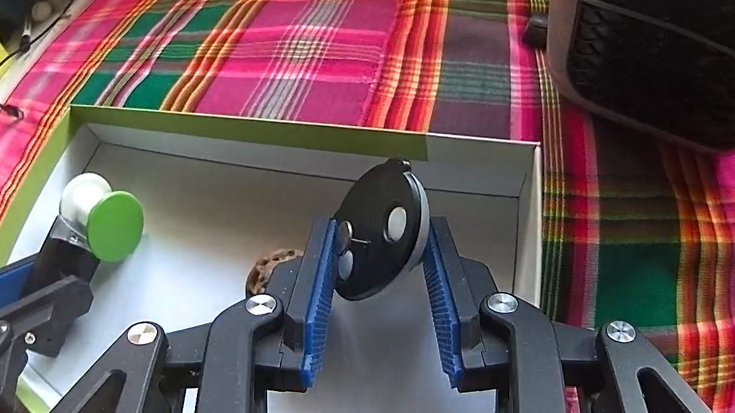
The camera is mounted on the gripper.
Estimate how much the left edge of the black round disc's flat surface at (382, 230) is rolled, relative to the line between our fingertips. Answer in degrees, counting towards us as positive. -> -50
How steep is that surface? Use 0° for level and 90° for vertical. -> 42°
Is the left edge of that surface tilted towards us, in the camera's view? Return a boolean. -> False
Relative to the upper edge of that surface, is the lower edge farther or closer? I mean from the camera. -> Closer
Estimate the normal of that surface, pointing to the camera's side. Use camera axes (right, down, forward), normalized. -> x=-0.78, y=-0.21, z=-0.59
